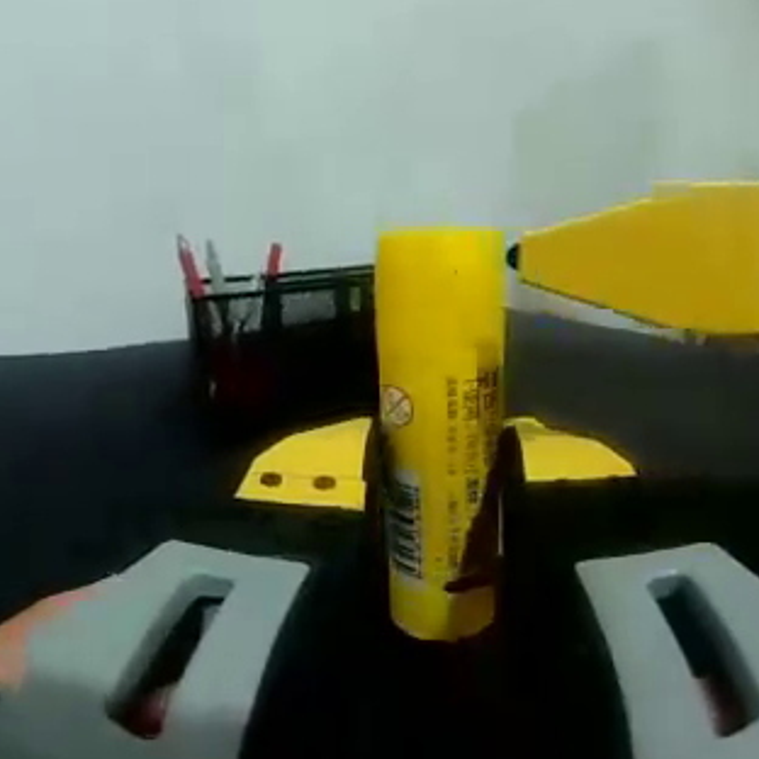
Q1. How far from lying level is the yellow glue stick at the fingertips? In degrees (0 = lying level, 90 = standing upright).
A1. 83°

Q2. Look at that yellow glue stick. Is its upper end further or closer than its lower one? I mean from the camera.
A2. closer

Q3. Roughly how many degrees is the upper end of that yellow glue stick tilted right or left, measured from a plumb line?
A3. right by 3°

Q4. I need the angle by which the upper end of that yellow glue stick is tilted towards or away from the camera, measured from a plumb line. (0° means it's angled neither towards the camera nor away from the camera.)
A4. away by 7°

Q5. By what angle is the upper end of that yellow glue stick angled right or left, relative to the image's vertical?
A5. right by 1°

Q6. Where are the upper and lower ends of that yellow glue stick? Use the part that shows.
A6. [446, 229] and [436, 640]

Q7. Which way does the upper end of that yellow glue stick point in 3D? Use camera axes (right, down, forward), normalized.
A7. x=0.01, y=-0.97, z=-0.26

